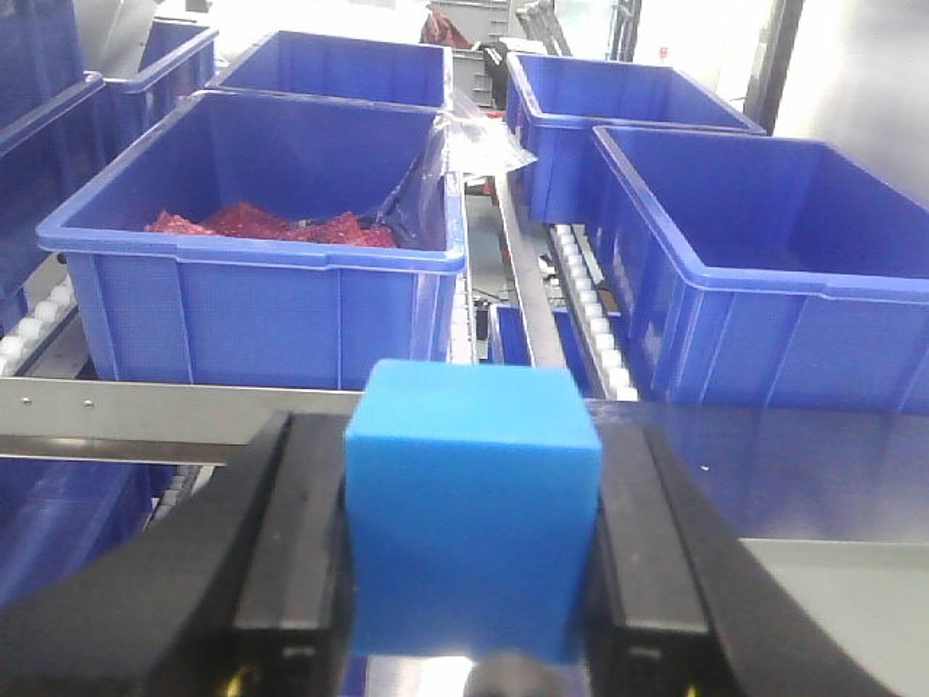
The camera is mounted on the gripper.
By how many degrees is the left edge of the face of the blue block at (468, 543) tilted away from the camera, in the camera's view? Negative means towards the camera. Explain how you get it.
Normal (right, down, forward): [0.00, 0.53, -0.85]
Result: 0
